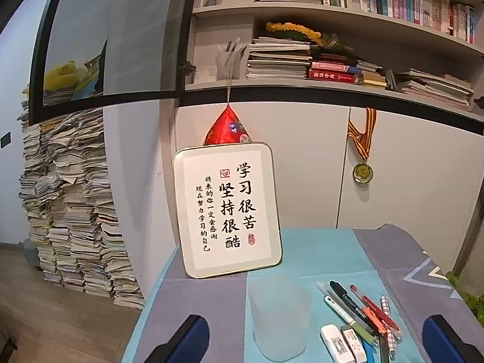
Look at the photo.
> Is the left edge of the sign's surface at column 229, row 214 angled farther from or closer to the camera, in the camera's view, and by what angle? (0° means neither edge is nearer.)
4 degrees closer
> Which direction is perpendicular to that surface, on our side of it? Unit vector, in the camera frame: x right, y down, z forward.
(0.12, -0.15, -0.98)
